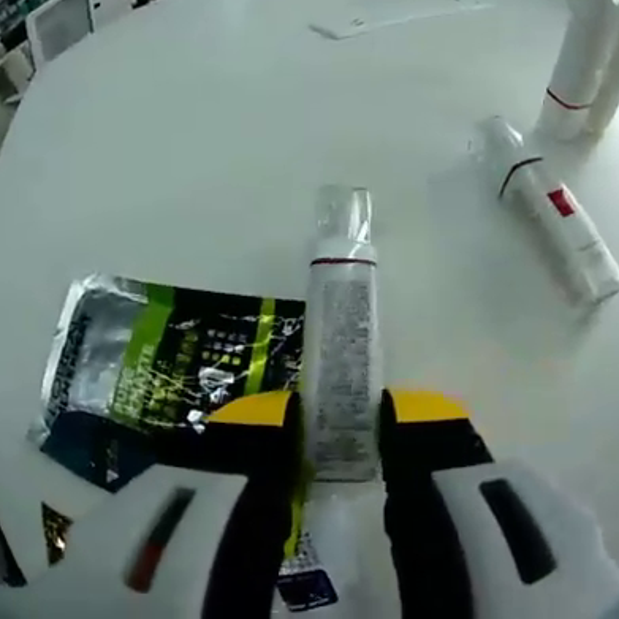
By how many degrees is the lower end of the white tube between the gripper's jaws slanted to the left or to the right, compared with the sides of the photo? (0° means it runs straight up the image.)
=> To the left by 2 degrees
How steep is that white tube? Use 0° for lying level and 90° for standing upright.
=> 3 degrees
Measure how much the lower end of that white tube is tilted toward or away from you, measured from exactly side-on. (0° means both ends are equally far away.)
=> Toward me by 23 degrees
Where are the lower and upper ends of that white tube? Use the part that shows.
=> (337, 481) and (345, 187)
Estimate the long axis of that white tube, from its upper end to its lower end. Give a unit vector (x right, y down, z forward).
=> x=-0.07, y=0.92, z=-0.38
